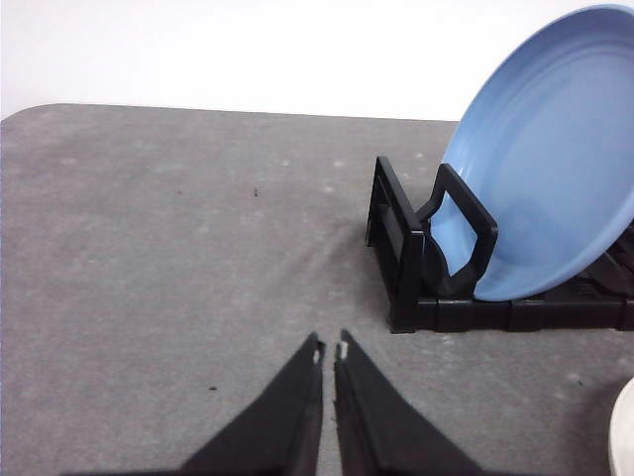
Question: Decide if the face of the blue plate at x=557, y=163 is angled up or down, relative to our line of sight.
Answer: Up.

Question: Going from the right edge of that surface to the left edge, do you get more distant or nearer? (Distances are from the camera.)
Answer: More distant.

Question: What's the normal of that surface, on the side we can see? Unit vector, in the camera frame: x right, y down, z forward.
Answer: [-0.94, -0.26, -0.23]

